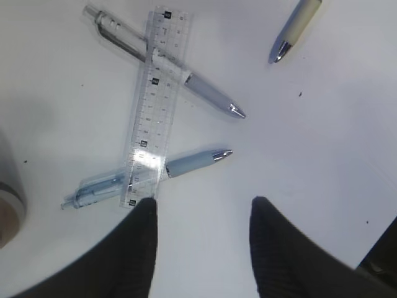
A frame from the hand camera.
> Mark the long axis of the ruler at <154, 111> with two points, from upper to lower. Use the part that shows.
<173, 9> and <136, 209>
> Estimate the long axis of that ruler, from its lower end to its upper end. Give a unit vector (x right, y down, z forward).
[0.20, -0.96, -0.20]
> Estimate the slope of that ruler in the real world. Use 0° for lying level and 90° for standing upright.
2 degrees
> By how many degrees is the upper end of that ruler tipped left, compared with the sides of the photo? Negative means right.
-10
